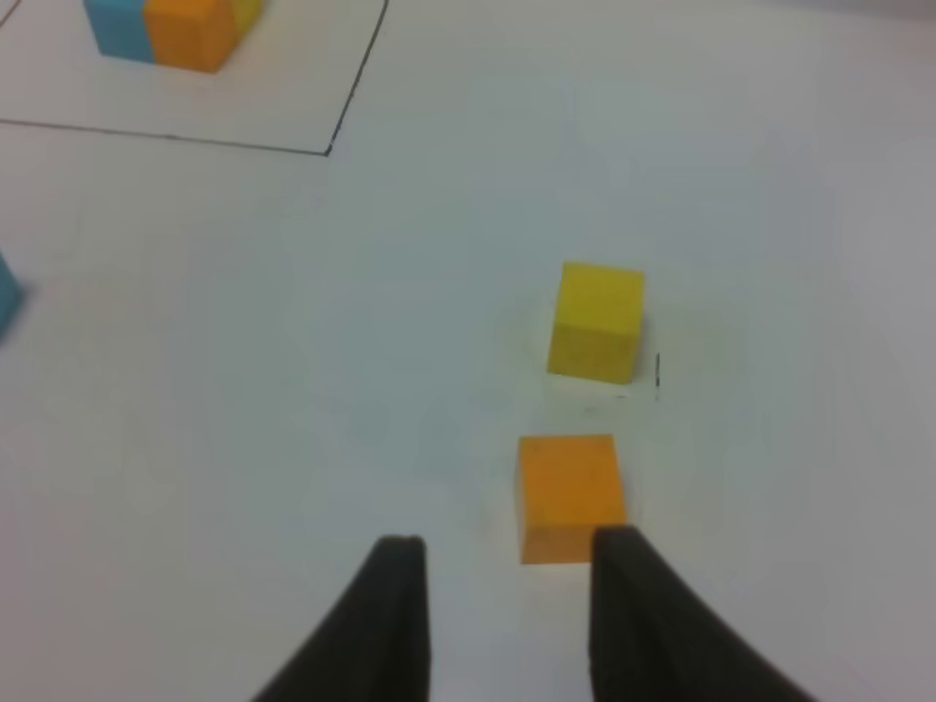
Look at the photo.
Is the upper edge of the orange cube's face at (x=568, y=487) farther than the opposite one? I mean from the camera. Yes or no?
yes
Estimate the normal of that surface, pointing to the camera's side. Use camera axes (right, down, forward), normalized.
[0.05, -0.57, -0.82]
